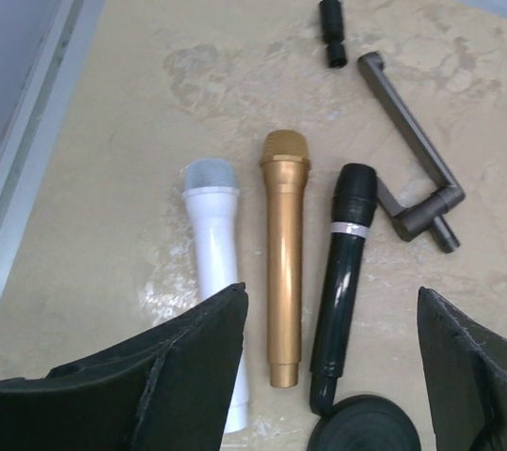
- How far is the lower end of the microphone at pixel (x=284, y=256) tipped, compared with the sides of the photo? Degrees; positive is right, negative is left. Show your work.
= Ends: lower (x=283, y=387); upper (x=285, y=130)
Result: 0
